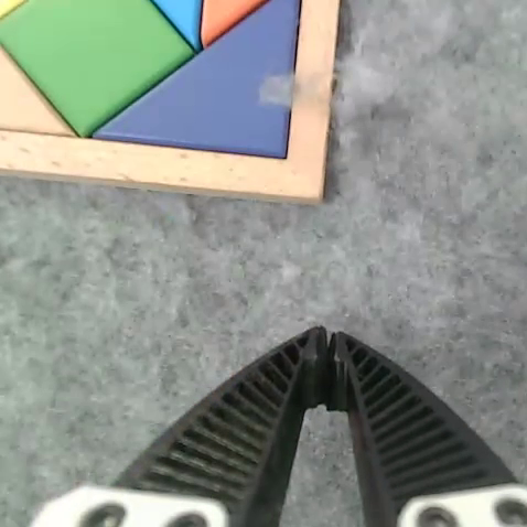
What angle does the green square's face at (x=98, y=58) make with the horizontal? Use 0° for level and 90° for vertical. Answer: 1°
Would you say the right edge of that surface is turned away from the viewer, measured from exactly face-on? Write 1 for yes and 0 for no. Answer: 0
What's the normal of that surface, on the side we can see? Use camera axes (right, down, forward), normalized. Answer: [-0.11, -0.06, -0.99]
